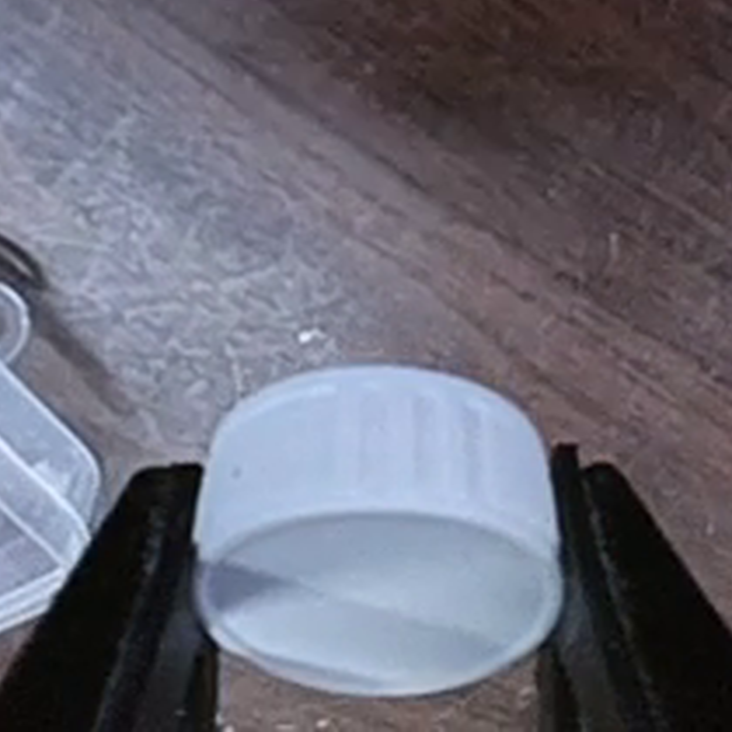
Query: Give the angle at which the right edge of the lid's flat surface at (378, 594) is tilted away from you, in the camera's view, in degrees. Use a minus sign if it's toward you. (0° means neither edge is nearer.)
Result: 0
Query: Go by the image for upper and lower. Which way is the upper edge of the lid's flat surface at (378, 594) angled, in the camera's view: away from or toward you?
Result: Toward
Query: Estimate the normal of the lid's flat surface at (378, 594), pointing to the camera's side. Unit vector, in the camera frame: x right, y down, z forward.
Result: x=-0.01, y=0.70, z=-0.72
